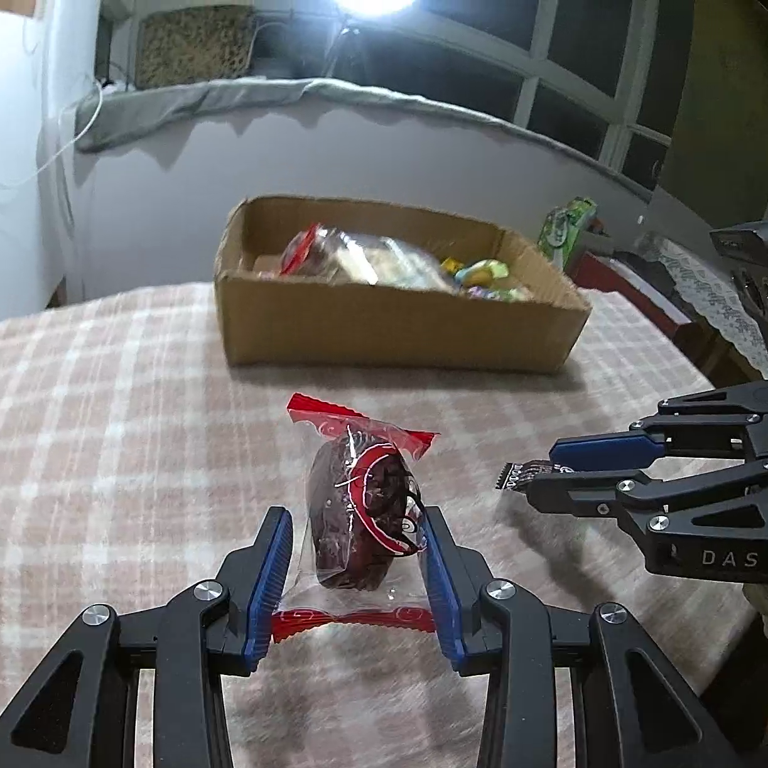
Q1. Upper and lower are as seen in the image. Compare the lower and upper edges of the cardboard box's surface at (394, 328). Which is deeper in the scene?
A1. lower

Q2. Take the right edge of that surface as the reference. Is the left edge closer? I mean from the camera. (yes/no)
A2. yes

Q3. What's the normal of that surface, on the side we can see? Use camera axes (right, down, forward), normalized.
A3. [0.16, 0.74, -0.66]

